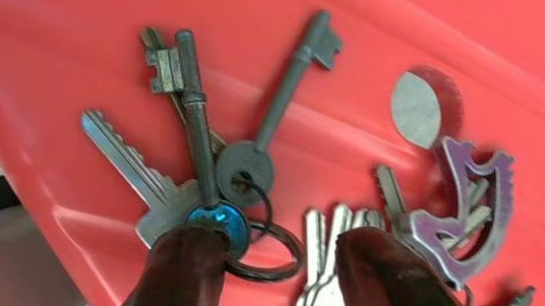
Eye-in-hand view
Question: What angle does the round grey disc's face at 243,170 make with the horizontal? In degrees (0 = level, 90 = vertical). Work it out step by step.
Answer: Normal (right, down, forward): x=0.42, y=0.04, z=-0.91
Up: x=0.35, y=0.02, z=-0.94
Result: 5°

